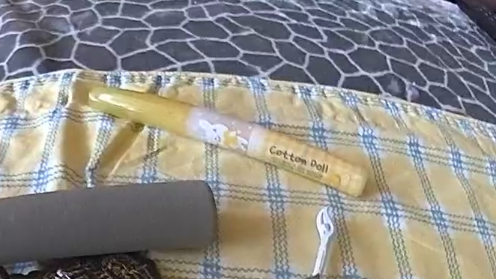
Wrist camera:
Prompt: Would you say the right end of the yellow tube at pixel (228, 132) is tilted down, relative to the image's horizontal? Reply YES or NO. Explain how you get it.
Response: Ends: right (366, 187); left (83, 94)
Result: YES

